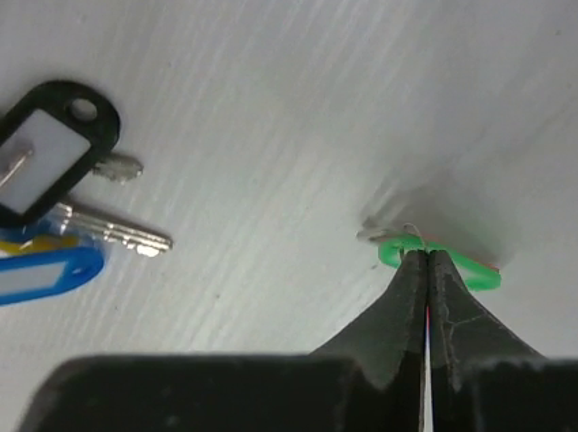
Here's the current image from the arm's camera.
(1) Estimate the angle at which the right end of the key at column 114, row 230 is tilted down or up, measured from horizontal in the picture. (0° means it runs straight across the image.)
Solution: Down by 18 degrees.
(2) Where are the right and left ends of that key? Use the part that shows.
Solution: column 170, row 249 and column 51, row 210
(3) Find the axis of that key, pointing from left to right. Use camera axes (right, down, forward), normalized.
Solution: (0.86, 0.37, 0.35)
